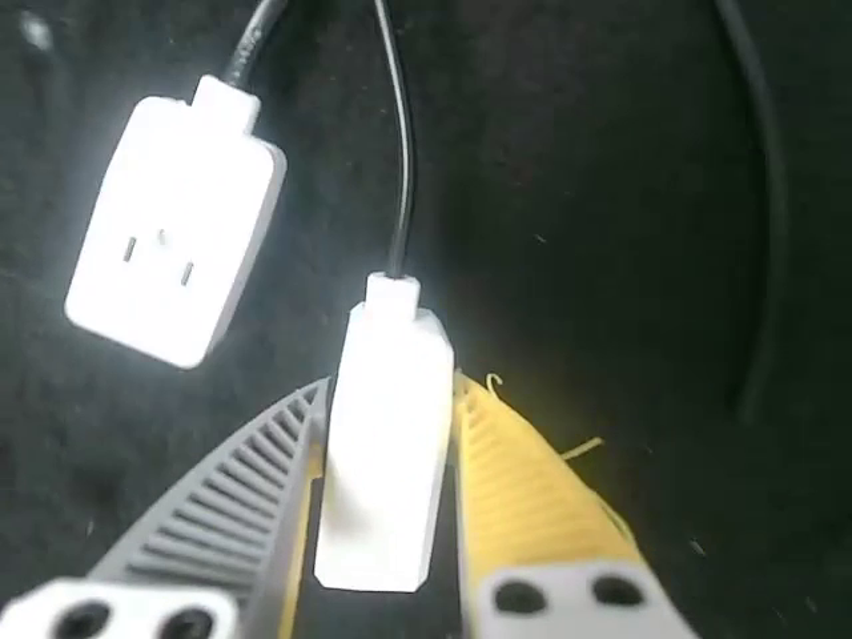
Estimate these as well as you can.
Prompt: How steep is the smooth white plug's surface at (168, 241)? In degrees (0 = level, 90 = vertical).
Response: 7°

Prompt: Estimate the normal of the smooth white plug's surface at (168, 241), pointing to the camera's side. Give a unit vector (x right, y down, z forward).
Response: [0.08, 0.25, -0.96]

